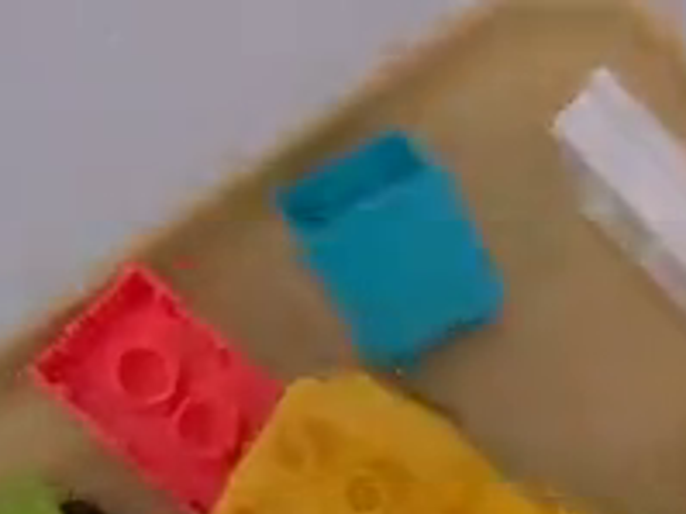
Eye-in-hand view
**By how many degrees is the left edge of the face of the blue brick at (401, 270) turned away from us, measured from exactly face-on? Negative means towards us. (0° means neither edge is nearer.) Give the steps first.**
Normal (right, down, forward): (0.05, 0.11, -0.99)
Result: -5

